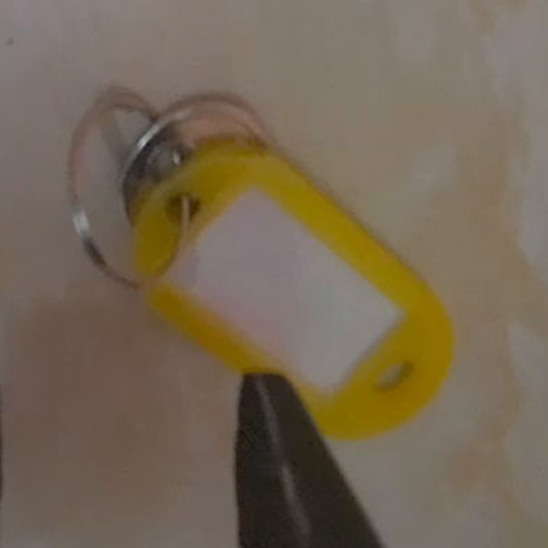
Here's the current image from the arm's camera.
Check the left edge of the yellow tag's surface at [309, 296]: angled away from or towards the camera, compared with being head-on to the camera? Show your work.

Normal (right, down, forward): x=0.40, y=0.55, z=-0.73
Result: Towards.

